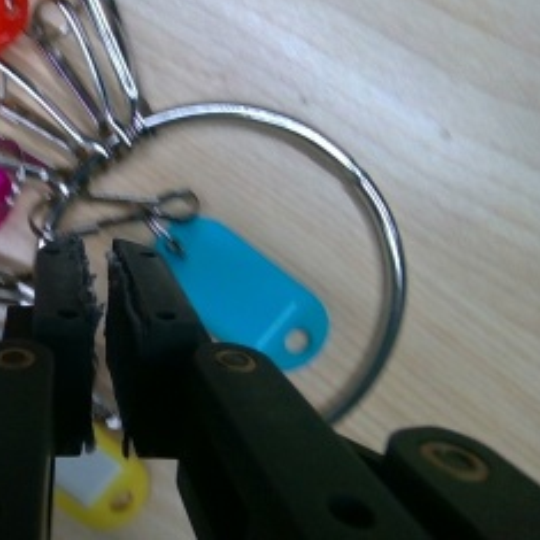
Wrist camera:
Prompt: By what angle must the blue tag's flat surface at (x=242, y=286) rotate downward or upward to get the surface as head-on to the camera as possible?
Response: Turn it up by 7°

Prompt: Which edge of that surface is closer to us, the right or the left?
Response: Left

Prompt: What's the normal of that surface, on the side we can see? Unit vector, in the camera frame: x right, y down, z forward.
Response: [0.31, 0.08, -0.95]

